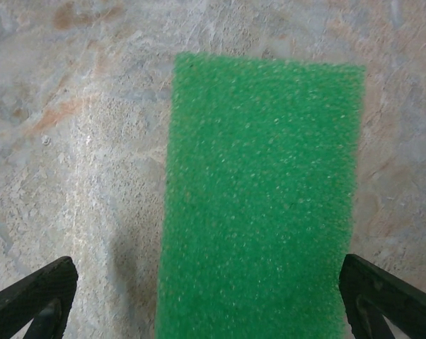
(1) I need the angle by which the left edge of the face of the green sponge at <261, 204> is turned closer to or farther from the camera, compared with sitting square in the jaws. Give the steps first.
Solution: Normal (right, down, forward): [0.04, 0.00, -1.00]
Line between the fingertips: [1.00, -0.01, 0.02]
Result: Closer by 1°
